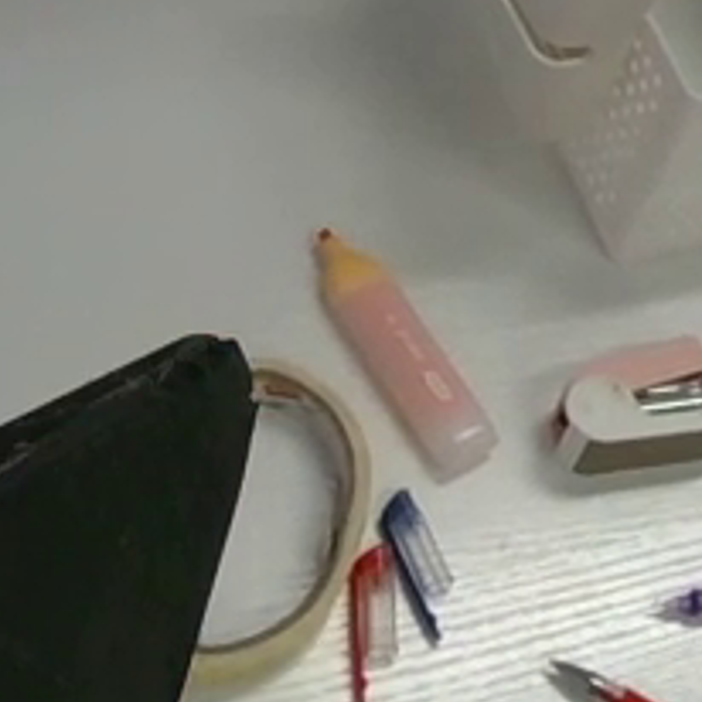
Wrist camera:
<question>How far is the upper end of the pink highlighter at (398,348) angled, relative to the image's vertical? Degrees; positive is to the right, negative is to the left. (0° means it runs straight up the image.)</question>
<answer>-34</answer>
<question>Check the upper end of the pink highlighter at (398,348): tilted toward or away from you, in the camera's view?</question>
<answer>away from me</answer>
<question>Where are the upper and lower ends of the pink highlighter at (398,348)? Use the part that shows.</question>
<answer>(319,231) and (477,464)</answer>
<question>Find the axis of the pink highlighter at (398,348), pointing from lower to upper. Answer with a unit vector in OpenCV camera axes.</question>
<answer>x=-0.50, y=-0.77, z=0.40</answer>
